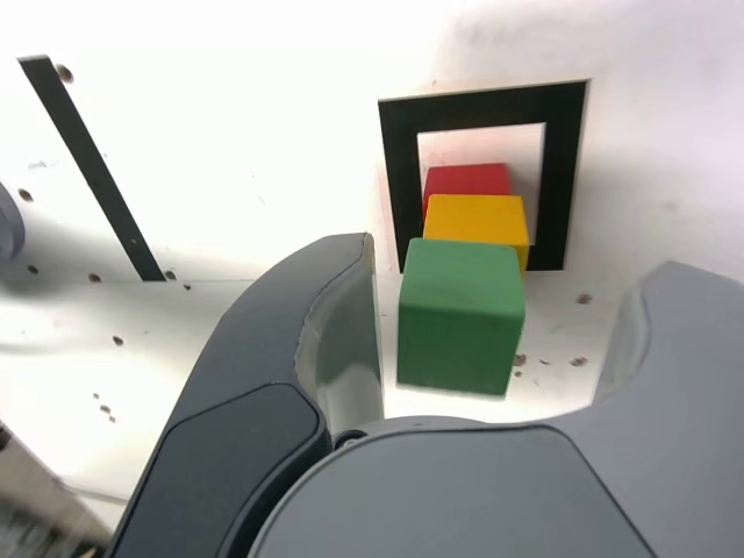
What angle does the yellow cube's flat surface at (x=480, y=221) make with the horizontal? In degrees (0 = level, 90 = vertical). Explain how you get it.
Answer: Normal (right, down, forward): (-0.12, -0.79, -0.60)
Up: (-0.16, 0.60, -0.78)
Result: 90 deg
